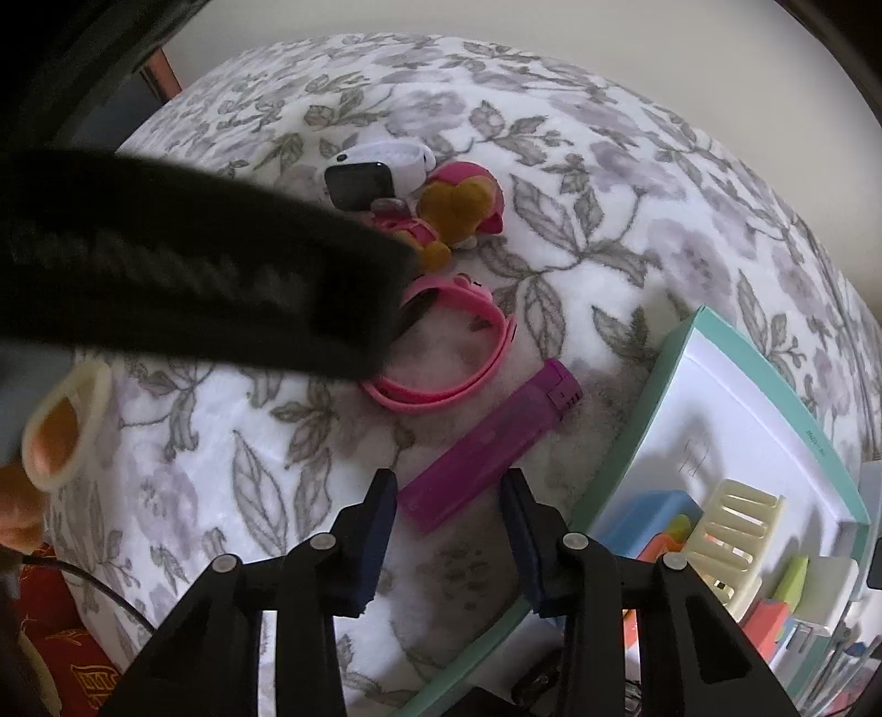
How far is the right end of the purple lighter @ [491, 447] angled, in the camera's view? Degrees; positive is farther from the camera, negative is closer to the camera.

8

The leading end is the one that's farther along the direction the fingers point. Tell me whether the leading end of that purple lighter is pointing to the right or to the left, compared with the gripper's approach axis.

right

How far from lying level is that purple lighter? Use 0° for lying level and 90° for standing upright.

1°

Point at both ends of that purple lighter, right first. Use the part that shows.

[569, 371] and [409, 520]

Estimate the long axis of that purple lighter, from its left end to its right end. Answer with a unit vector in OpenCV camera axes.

[0.75, -0.64, 0.18]

